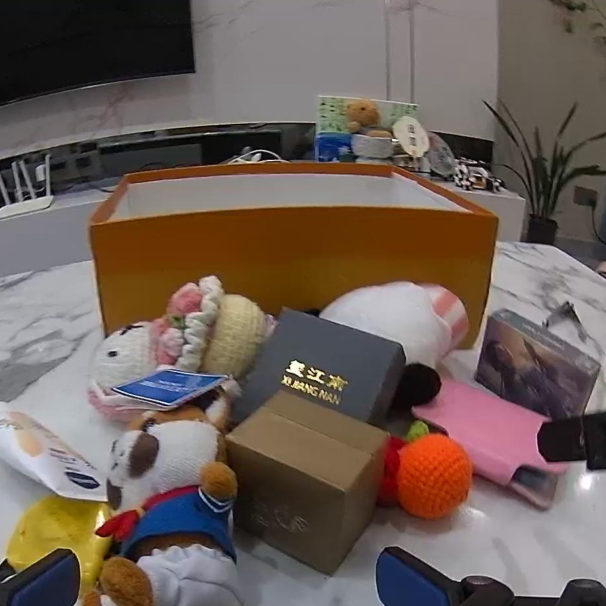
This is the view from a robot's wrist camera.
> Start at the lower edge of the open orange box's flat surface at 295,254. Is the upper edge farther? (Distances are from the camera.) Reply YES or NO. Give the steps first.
Normal (right, down, forward): [0.21, 0.37, -0.90]
Result: NO
